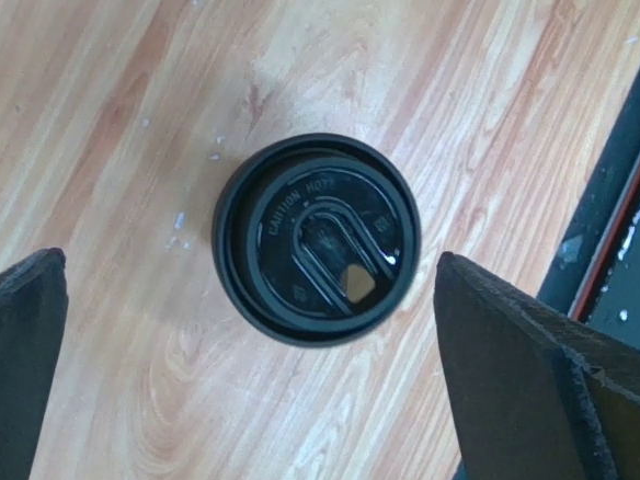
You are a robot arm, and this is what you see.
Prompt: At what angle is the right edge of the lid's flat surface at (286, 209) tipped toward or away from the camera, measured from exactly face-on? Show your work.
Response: Normal (right, down, forward): (0.33, 0.13, -0.94)
Result: 17 degrees away

